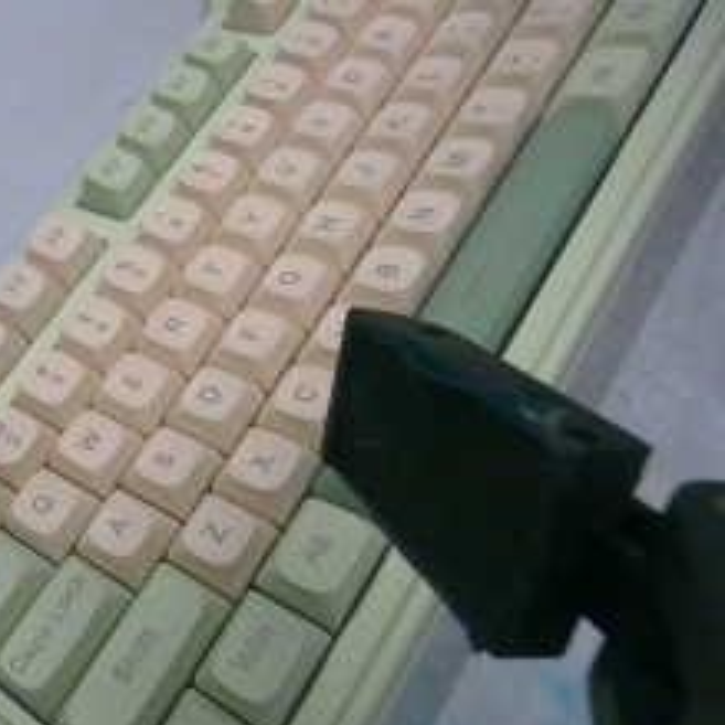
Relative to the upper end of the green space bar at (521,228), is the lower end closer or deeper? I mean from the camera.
Closer
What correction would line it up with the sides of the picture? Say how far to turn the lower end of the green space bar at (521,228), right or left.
Turn it right by 31 degrees
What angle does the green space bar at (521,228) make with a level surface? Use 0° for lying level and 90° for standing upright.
0 degrees
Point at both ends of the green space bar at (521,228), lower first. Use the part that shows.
(457,336) and (595,105)
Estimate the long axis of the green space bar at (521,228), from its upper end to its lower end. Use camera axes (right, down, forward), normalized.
(-0.43, 0.75, -0.51)
